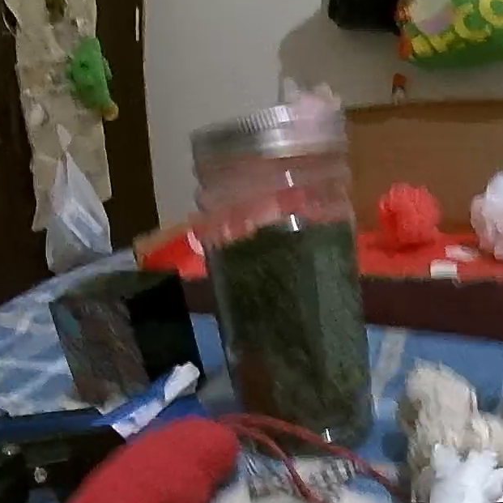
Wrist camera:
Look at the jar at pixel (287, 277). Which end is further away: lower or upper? Lower
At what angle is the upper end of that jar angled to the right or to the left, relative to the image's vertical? 10° left
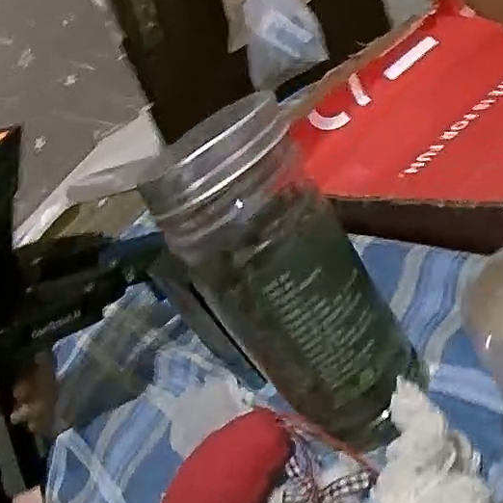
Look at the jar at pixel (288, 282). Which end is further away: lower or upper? Lower
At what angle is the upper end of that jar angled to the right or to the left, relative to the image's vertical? 31° left
